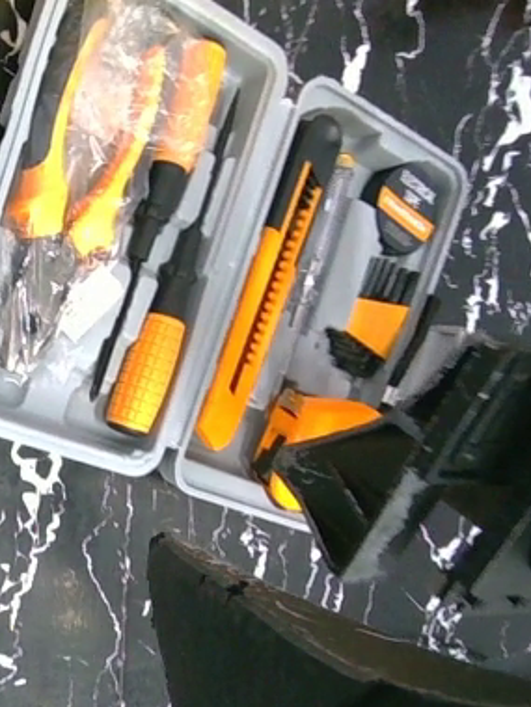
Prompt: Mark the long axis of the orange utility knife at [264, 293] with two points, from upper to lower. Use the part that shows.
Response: [326, 115] and [210, 448]

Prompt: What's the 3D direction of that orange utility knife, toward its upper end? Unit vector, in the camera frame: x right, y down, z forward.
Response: [0.29, -0.95, 0.14]

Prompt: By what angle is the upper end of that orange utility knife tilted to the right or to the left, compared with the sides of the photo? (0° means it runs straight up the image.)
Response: 19 degrees right

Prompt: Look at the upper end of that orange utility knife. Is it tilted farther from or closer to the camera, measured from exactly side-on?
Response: farther

